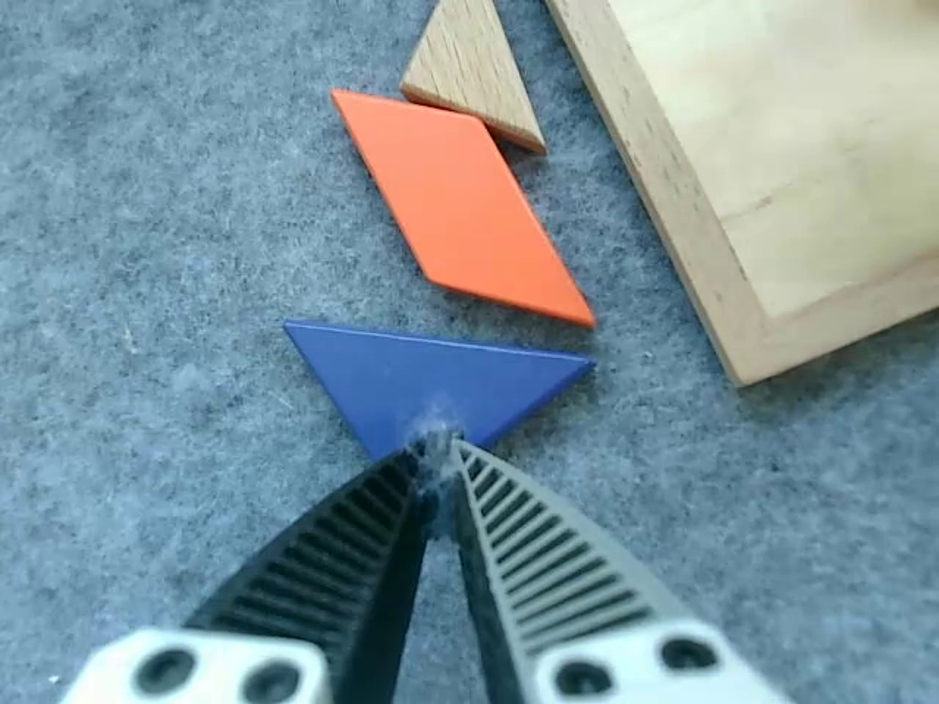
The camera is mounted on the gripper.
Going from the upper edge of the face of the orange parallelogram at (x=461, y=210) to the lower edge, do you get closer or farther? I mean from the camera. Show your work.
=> Normal (right, down, forward): [-0.20, -0.08, -0.98]
Result: Closer.
